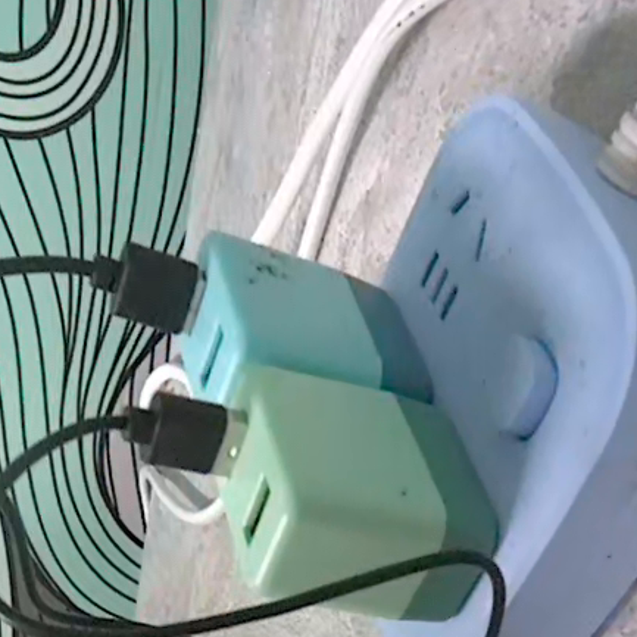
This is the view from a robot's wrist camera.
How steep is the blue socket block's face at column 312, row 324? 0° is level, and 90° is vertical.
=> 88 deg
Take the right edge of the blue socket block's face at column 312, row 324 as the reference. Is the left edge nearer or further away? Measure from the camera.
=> Nearer
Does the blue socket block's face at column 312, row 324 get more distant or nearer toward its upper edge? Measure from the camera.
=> More distant
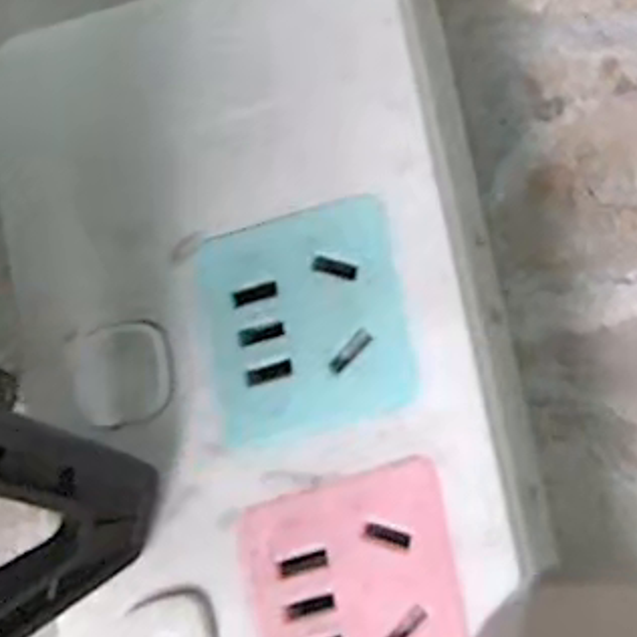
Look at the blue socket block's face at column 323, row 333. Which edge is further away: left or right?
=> Left
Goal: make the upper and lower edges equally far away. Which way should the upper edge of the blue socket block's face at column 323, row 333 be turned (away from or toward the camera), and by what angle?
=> Turn it toward the camera by 3 deg
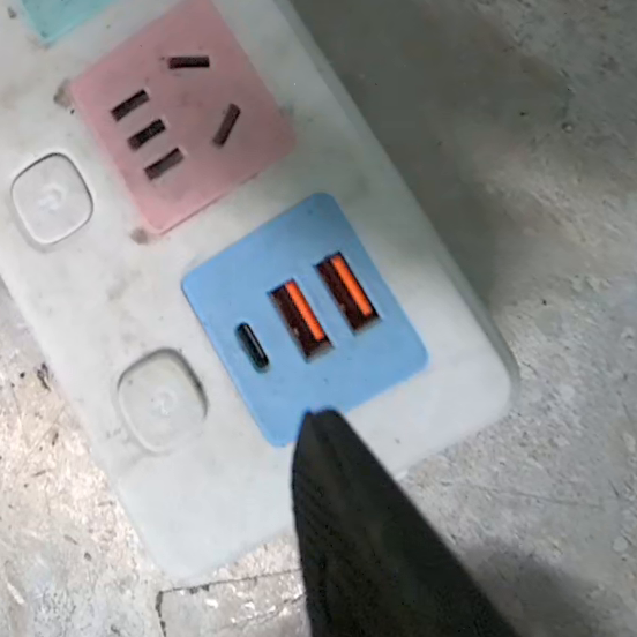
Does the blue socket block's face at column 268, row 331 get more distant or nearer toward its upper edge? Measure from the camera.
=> Nearer
